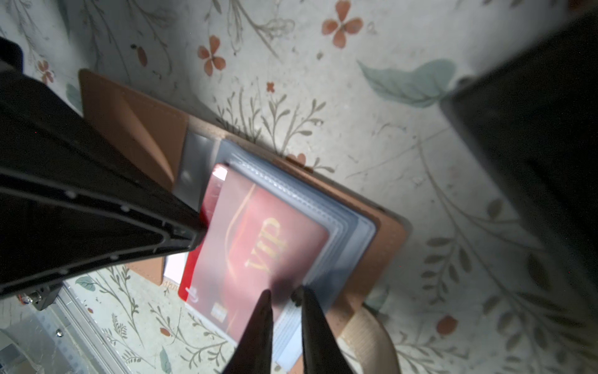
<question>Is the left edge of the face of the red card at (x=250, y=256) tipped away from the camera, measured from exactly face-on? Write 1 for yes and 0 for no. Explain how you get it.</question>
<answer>Normal (right, down, forward): x=-0.23, y=0.22, z=-0.95
Result: 1</answer>
